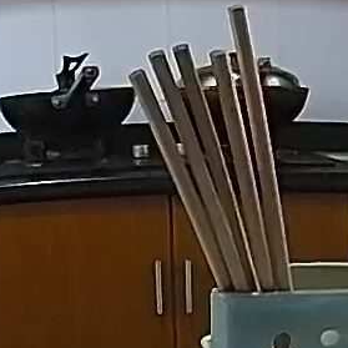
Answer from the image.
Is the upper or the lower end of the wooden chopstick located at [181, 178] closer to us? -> the upper end
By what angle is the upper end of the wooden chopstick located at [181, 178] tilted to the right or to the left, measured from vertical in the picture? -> to the left by 23°
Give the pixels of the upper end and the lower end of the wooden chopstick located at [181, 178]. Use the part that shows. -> [134, 69] and [227, 288]
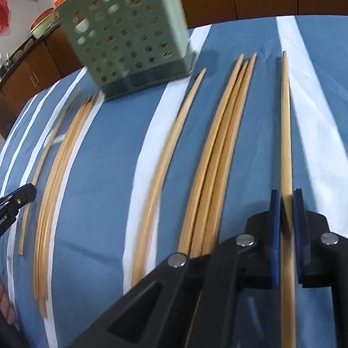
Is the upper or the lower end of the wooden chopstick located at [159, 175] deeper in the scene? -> the upper end
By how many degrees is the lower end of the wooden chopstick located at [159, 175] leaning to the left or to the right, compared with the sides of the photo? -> to the left by 17°
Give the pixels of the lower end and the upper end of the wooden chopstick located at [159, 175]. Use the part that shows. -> [135, 287] and [204, 68]
